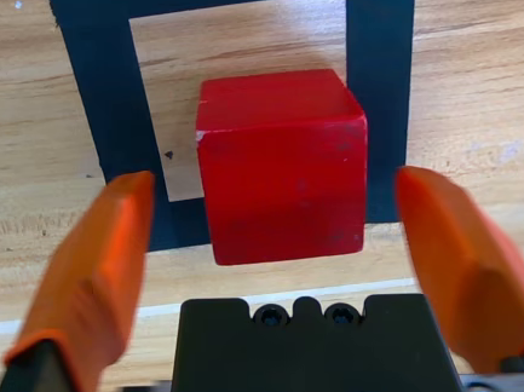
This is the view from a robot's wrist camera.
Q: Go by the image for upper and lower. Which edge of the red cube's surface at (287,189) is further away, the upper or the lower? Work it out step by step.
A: Normal (right, down, forward): (0.05, 0.54, -0.84)
Result: lower
